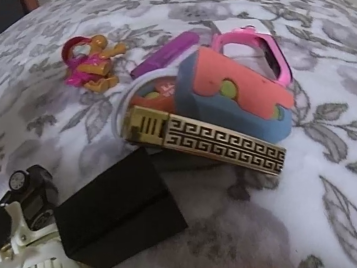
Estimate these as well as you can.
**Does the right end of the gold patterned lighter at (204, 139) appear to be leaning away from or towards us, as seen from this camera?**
Away

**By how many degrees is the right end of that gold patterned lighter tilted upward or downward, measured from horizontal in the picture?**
14° down

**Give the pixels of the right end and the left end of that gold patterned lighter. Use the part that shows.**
(283, 163) and (123, 123)

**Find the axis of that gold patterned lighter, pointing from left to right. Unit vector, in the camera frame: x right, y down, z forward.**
(0.93, 0.23, 0.27)

